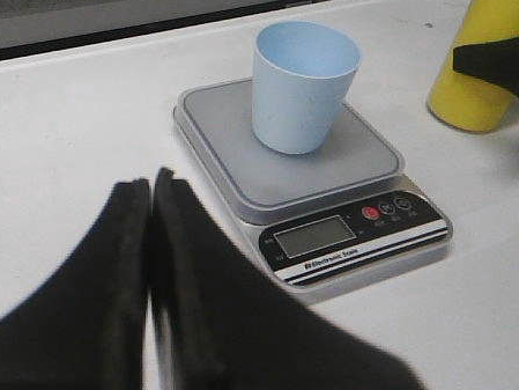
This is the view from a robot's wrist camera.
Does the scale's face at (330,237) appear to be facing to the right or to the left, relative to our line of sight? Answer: Right.
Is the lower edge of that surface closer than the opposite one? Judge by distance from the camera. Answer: Yes.
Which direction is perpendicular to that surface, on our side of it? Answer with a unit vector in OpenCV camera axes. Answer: [0.21, -0.60, -0.77]
